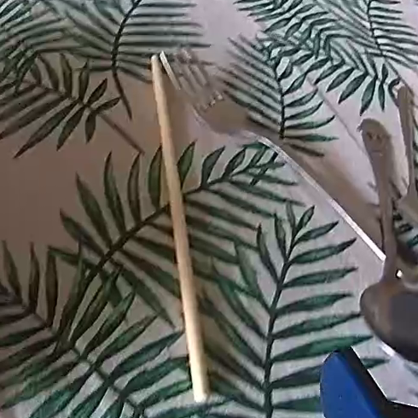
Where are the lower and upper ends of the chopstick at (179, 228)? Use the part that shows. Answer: (202, 402) and (154, 54)
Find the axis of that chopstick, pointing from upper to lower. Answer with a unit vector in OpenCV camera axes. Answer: x=0.14, y=0.81, z=-0.57
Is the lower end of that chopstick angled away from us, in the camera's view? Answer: no
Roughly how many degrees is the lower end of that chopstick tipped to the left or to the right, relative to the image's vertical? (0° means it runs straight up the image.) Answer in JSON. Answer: {"direction": "right", "degrees": 8}
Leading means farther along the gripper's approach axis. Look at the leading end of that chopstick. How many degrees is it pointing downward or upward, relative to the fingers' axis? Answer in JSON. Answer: {"direction": "up", "degrees": 40}
